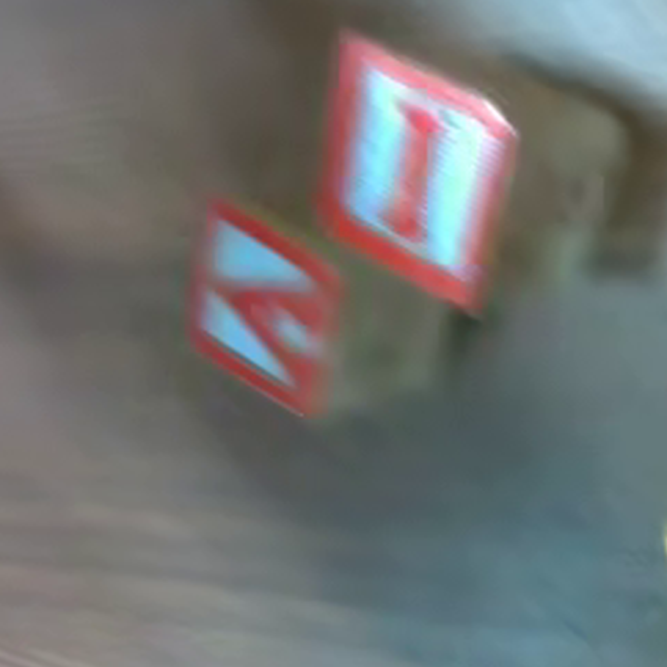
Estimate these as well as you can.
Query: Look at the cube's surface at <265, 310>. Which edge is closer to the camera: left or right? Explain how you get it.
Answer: Normal (right, down, forward): x=-0.74, y=0.20, z=-0.65
Result: right
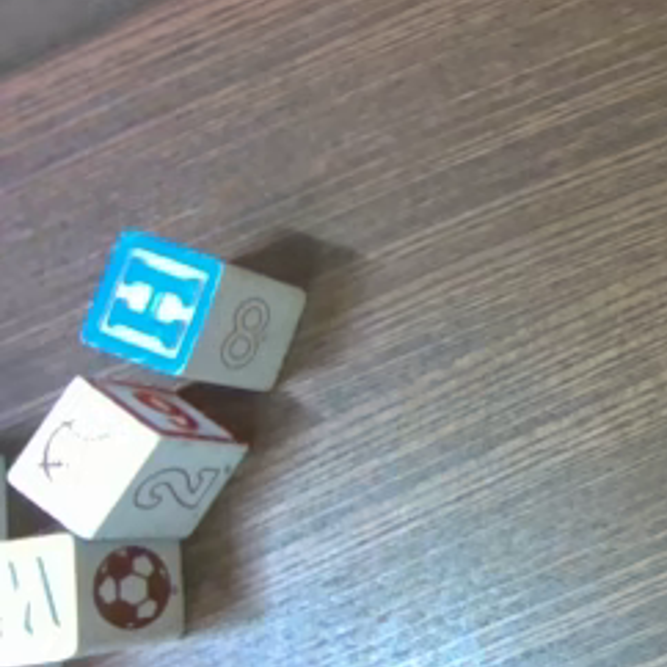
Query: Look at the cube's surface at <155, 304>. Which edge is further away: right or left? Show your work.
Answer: Normal (right, down, forward): x=-0.56, y=-0.18, z=-0.81
Result: left
